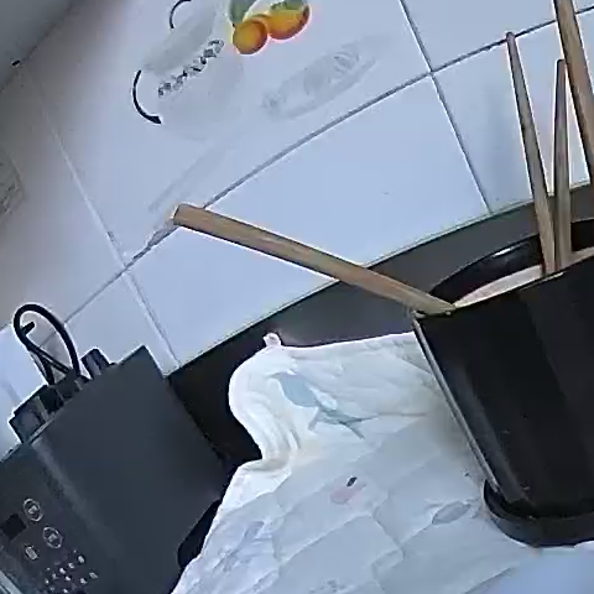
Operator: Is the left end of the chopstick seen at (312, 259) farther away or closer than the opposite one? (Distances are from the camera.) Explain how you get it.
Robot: Ends: left (172, 211); right (451, 314)
Axis, right to left (right, down, forward): (-0.86, -0.33, -0.39)
Result: closer
